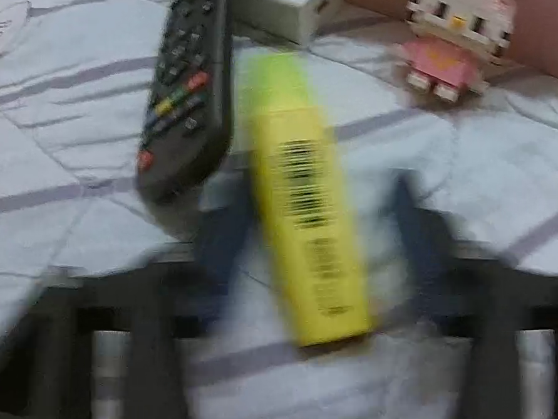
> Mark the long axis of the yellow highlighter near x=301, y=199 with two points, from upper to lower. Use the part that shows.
x=274, y=53 and x=331, y=343
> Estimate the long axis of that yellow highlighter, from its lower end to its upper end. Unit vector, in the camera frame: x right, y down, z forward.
x=-0.16, y=-0.96, z=0.21
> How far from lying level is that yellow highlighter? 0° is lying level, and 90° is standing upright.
14 degrees
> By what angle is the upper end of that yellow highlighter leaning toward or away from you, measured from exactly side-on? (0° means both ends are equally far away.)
away from me by 15 degrees
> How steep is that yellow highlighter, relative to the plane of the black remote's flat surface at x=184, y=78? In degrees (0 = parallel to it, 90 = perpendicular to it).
12 degrees
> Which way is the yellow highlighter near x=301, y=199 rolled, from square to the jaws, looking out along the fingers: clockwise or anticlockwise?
anticlockwise
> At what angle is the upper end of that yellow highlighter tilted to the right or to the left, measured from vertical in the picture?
to the left by 11 degrees
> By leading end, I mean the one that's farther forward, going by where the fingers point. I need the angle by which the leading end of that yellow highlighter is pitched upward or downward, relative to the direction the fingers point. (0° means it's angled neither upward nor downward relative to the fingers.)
upward by 45 degrees
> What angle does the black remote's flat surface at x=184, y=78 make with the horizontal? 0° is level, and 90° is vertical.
35 degrees
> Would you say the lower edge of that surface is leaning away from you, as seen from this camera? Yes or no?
no
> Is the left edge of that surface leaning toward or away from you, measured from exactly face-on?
away from me
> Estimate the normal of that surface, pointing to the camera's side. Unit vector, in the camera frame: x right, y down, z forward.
x=-0.60, y=-0.27, z=-0.75
